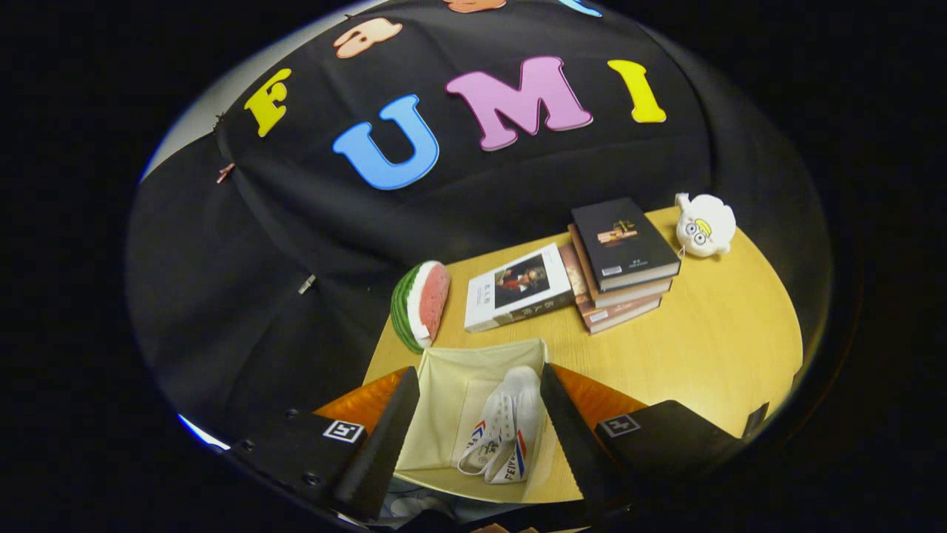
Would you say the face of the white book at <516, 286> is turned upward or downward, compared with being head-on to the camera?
Upward

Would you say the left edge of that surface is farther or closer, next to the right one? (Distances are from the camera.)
Farther

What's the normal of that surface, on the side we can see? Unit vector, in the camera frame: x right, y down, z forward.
x=-0.56, y=-0.65, z=-0.51

